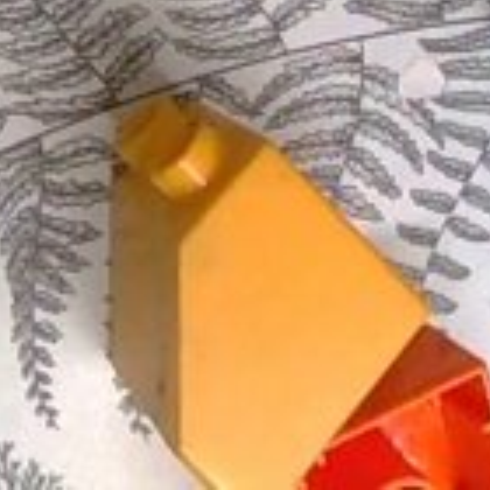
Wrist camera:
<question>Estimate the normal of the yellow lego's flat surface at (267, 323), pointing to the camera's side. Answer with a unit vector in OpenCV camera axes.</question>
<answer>x=0.32, y=0.24, z=-0.92</answer>
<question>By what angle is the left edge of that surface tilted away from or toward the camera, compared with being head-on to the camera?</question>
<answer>Toward the camera by 20 degrees</answer>
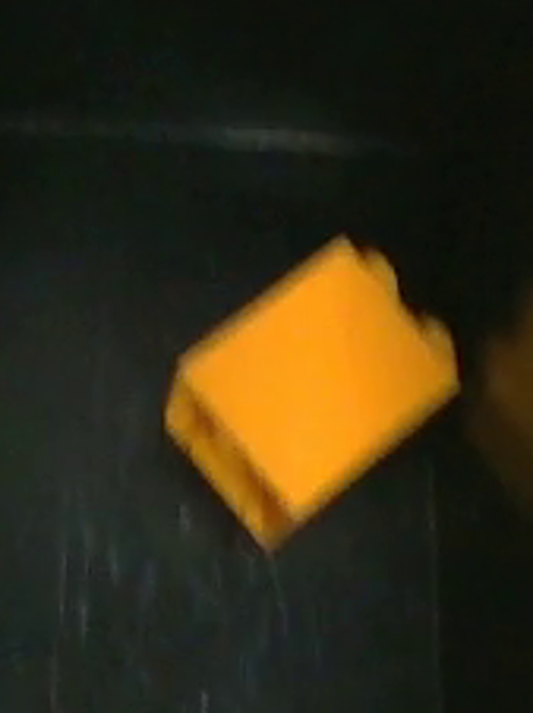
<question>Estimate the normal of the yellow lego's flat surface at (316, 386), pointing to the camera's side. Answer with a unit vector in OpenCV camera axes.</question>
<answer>x=0.15, y=-0.28, z=-0.95</answer>
